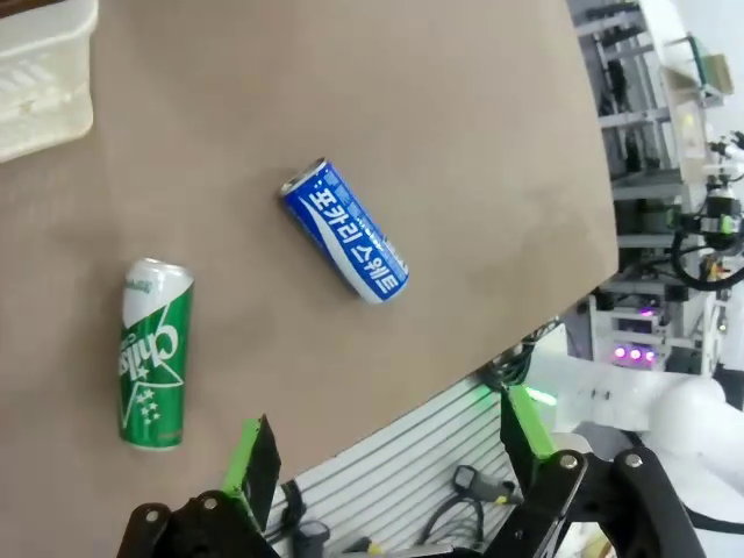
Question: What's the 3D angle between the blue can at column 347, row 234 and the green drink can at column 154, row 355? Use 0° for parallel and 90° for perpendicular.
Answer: 52°.

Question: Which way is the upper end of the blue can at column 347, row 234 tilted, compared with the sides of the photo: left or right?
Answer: Left.

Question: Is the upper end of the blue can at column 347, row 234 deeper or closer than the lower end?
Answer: Closer.

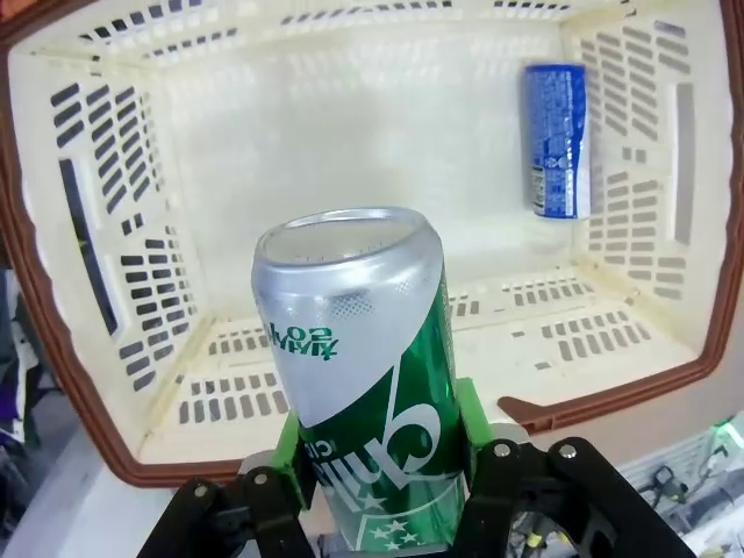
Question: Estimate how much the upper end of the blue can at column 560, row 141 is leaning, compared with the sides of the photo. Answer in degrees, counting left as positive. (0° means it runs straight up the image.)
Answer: 5

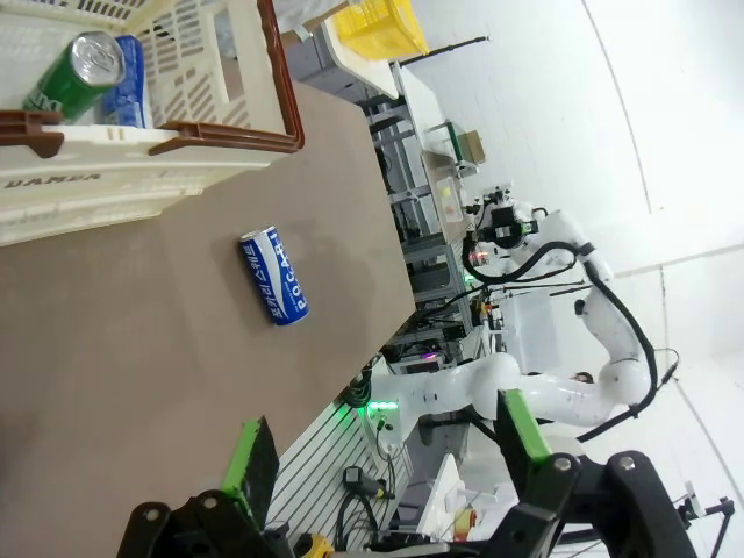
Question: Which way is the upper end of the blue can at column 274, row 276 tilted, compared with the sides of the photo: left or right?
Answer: Left.

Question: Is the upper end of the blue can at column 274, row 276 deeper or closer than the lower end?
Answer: Closer.

